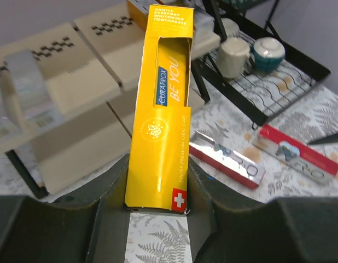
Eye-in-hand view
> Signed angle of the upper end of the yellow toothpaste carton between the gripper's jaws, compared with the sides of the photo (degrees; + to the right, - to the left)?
5
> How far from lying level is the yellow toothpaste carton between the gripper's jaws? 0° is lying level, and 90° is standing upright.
4 degrees.
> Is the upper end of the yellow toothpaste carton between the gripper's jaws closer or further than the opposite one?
Further.
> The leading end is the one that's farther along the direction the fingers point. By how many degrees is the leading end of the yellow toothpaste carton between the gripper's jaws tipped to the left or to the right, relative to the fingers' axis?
4 degrees to the right.
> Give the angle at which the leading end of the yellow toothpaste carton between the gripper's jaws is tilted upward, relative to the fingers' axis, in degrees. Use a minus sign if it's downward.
13
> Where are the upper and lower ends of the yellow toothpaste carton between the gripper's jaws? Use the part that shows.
(172, 6) and (154, 209)
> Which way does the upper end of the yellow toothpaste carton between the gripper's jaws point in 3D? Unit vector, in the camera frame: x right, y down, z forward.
x=0.06, y=-0.89, z=0.46
